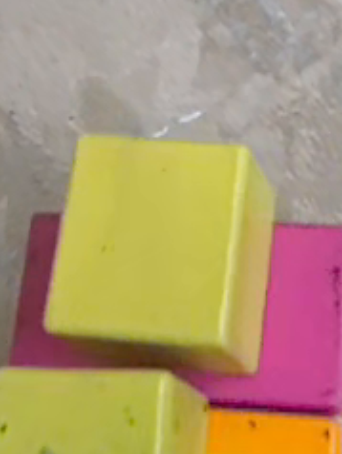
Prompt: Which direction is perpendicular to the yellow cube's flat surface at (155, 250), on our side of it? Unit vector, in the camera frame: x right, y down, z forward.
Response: x=-0.21, y=-0.23, z=-0.95

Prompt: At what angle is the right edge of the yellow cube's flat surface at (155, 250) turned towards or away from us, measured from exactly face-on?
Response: 13 degrees towards

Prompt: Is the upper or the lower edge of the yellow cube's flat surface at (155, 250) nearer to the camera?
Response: Lower

